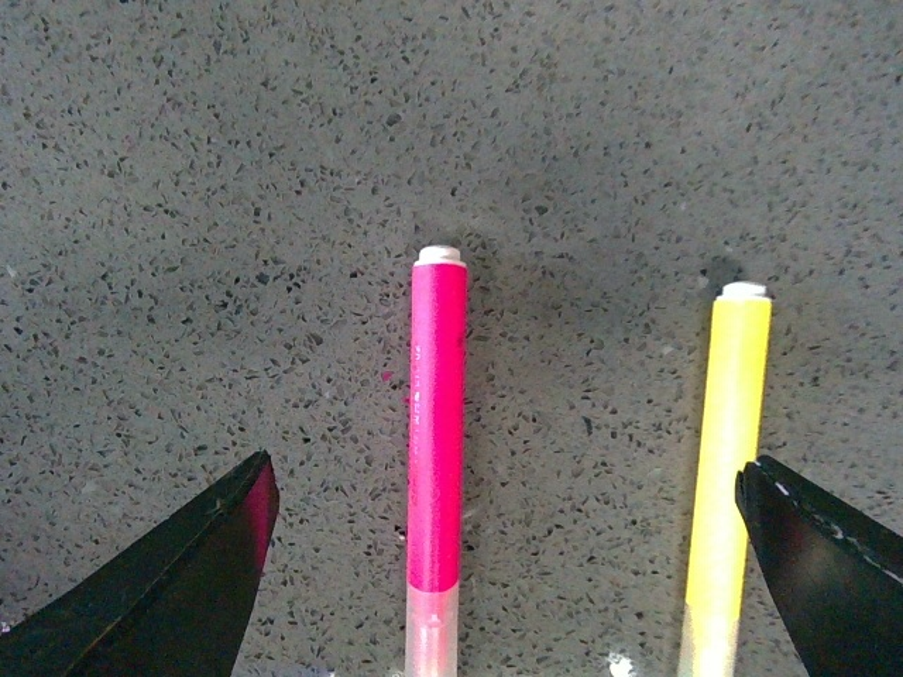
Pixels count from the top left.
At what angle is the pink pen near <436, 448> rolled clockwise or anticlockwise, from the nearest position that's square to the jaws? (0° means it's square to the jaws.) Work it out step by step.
Ends: upper <439, 247>; lower <432, 676>
Axis, lower to upper (right, down, forward): x=0.02, y=-1.00, z=0.01
Fingers: x=0.00, y=-0.49, z=0.87
Result: 0°.
